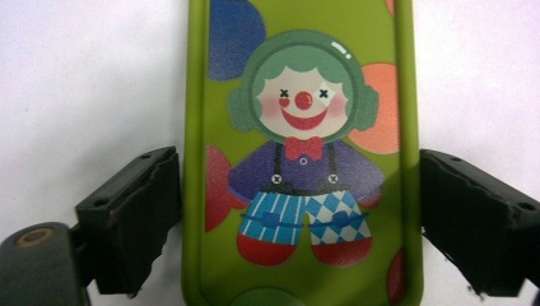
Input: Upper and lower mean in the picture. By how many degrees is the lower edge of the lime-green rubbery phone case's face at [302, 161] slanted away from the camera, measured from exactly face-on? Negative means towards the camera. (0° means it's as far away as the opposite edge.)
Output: -3
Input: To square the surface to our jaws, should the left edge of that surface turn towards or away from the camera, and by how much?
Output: turn it 1° towards the camera
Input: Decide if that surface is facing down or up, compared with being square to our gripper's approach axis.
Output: up
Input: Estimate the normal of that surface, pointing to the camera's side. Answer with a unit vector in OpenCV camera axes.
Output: (-0.01, -0.08, -1.00)
